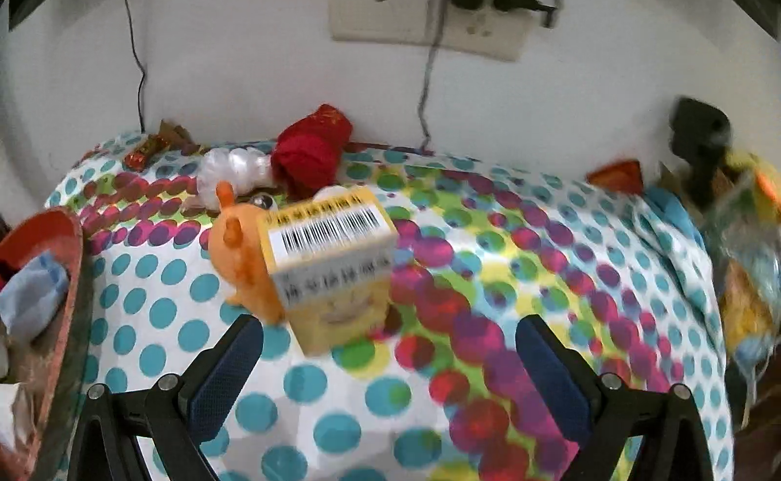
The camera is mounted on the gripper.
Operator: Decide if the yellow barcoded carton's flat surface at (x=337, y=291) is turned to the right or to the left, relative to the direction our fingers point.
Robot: right
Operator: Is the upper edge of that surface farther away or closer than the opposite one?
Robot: closer
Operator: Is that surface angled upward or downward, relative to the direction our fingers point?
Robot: down
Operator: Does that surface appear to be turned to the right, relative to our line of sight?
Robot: yes
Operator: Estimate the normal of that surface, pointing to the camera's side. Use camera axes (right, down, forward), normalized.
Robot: [0.47, 0.67, -0.57]
